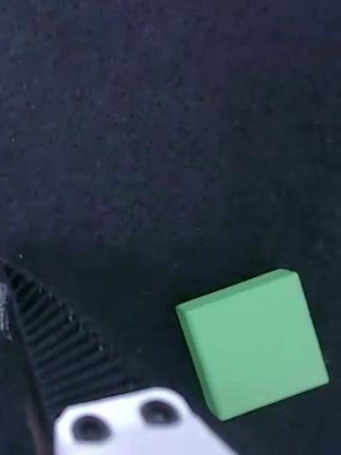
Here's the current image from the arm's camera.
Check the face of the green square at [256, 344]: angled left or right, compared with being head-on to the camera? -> right
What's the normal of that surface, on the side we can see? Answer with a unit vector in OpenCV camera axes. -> x=0.35, y=0.05, z=-0.94
